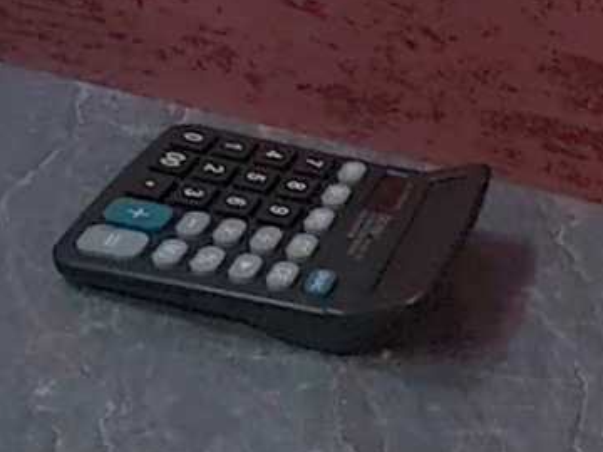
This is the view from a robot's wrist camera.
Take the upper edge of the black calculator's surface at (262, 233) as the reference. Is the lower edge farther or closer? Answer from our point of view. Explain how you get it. Normal (right, down, forward): (-0.07, -0.84, -0.53)
Result: Closer
